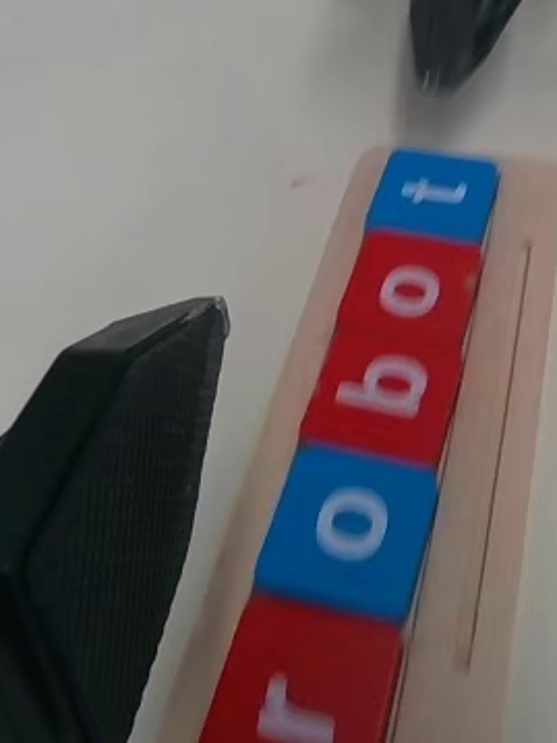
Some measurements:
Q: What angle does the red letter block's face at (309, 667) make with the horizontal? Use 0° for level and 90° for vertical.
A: 1 degree
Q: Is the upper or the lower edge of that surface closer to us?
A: the lower edge
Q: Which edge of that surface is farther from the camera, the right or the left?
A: the left edge
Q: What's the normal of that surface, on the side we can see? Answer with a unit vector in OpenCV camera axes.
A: (-0.19, -0.52, -0.84)
